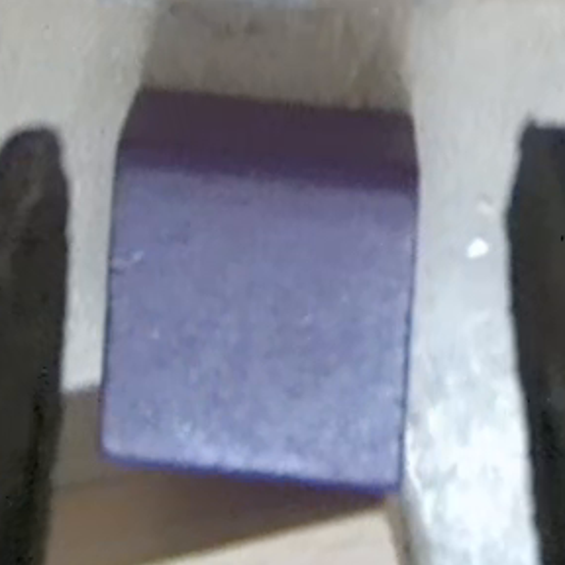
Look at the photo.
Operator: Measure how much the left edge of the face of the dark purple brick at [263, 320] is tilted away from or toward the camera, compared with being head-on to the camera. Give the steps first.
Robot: Normal (right, down, forward): (-0.06, 0.47, -0.88)
Result: 5° away.
